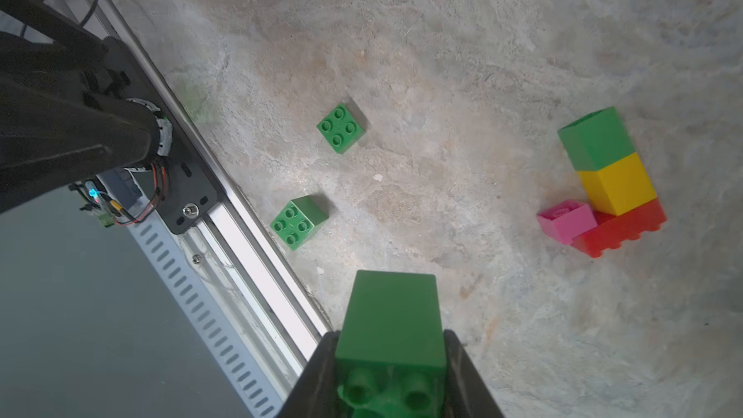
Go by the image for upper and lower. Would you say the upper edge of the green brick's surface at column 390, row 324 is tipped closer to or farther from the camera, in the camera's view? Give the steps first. Normal (right, down, forward): x=-0.02, y=-0.92, z=-0.40
Result: farther
